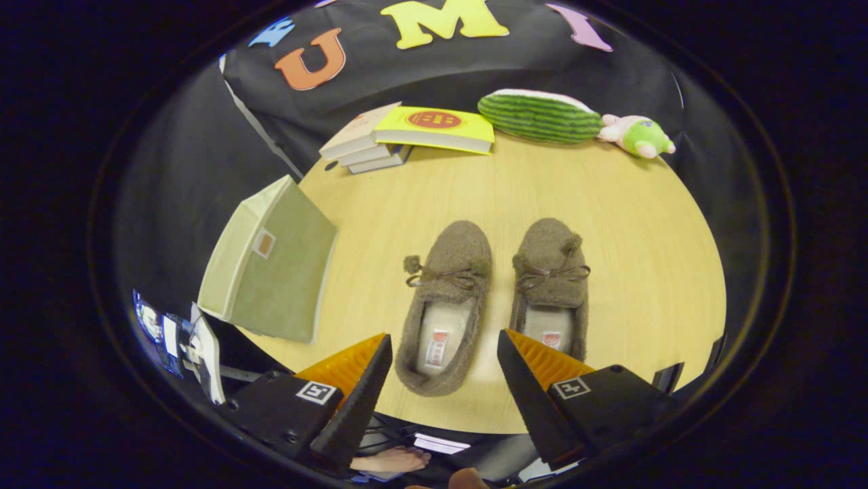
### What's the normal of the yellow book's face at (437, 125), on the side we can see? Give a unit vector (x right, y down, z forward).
x=0.05, y=-0.50, z=-0.86

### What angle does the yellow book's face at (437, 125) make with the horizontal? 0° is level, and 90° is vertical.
20 deg.

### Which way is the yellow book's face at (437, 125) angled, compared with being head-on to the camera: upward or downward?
Up.

